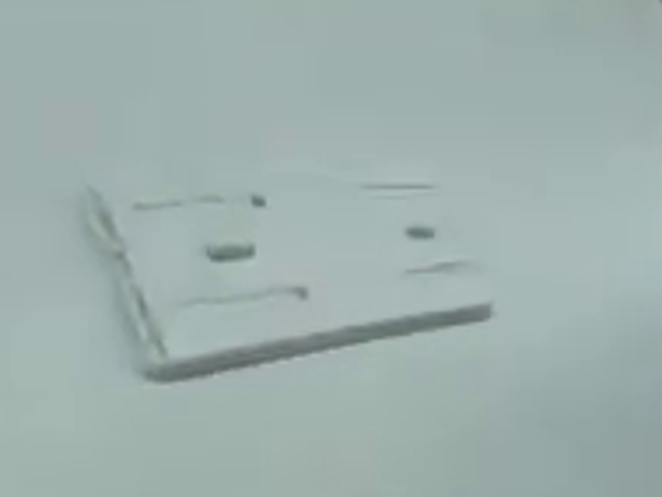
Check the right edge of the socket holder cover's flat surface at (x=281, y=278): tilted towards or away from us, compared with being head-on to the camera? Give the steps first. Normal (right, down, forward): (0.53, -0.47, -0.71)
Result: away from us
